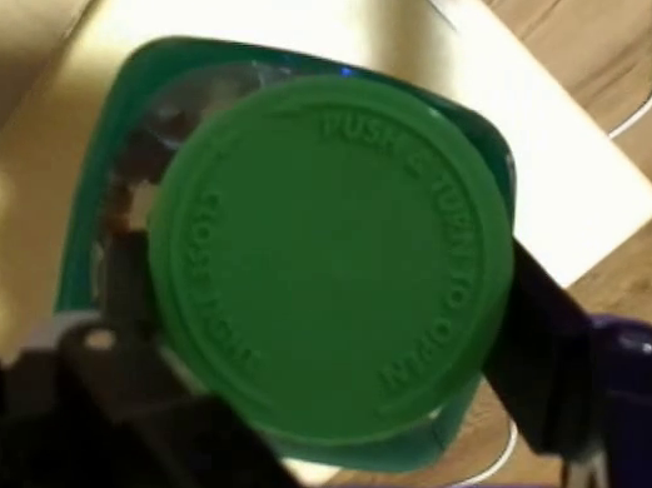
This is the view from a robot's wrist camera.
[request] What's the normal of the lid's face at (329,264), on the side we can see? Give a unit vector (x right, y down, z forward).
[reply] (0.18, -0.05, -0.98)
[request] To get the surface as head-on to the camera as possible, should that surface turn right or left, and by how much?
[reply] turn it left by 11°
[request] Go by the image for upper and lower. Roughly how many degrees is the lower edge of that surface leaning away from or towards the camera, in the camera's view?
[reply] towards by 1°
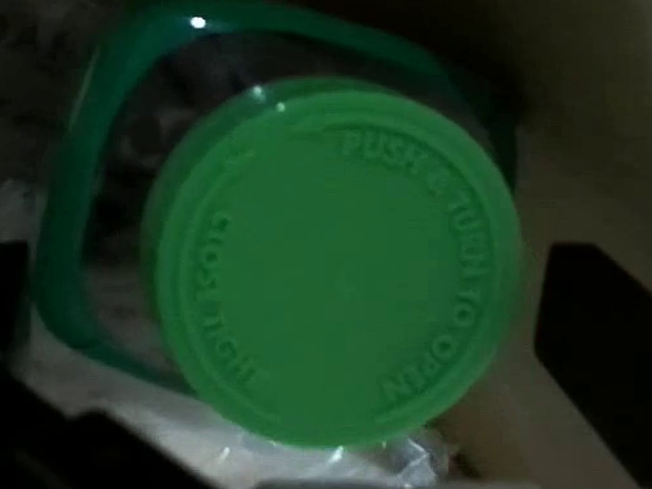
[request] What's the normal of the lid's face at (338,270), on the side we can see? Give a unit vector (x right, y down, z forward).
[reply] (0.28, 0.32, -0.90)
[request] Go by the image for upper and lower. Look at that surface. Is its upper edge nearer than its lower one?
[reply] yes
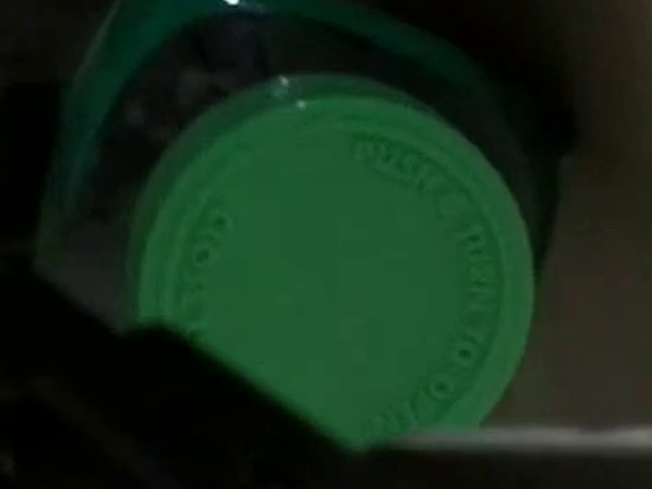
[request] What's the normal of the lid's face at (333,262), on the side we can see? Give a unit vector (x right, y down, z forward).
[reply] (0.18, 0.32, -0.93)
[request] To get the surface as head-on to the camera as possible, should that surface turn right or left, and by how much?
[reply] turn it left by 11°
